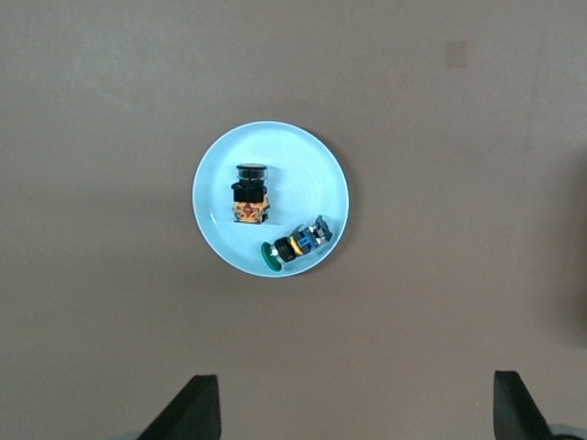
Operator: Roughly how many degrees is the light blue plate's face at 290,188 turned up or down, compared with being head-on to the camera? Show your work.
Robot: Normal (right, down, forward): [-0.22, 0.18, -0.96]
Result: 7 degrees down
